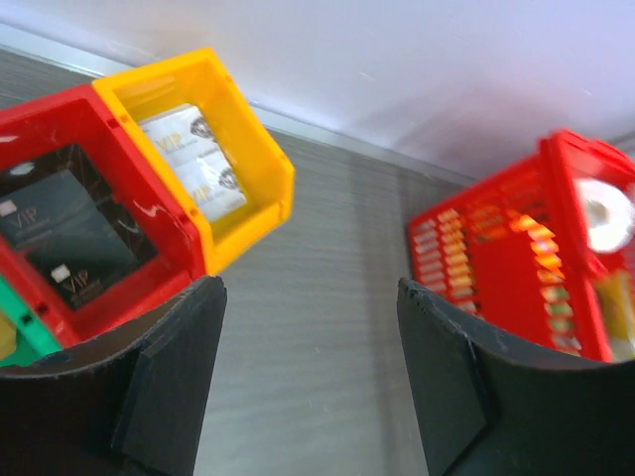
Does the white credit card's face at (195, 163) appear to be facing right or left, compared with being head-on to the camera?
right
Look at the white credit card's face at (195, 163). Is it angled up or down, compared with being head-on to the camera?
up
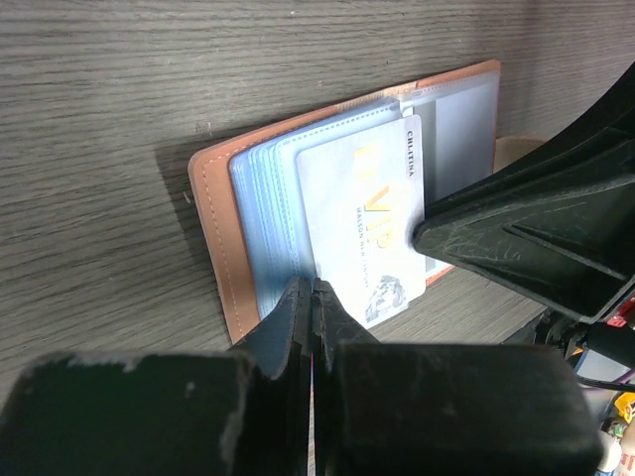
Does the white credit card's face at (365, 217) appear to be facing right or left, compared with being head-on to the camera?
right
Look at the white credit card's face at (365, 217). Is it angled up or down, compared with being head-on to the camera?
down
